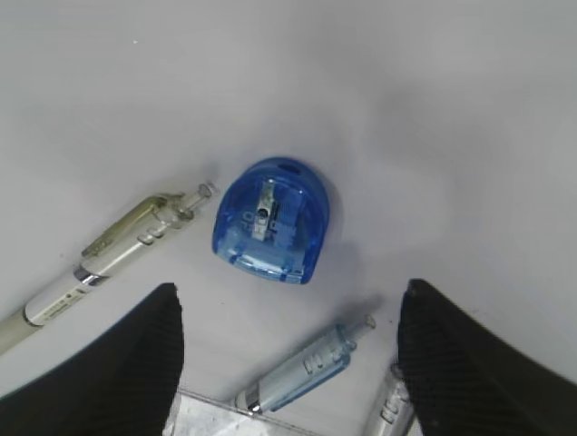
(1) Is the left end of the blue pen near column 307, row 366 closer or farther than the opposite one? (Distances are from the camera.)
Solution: Farther
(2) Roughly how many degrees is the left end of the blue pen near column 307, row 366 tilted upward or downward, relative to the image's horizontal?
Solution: 36° down
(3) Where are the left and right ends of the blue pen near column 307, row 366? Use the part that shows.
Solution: column 237, row 417 and column 373, row 318
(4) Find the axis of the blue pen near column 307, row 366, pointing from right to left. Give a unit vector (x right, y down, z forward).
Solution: [-0.73, 0.62, 0.30]
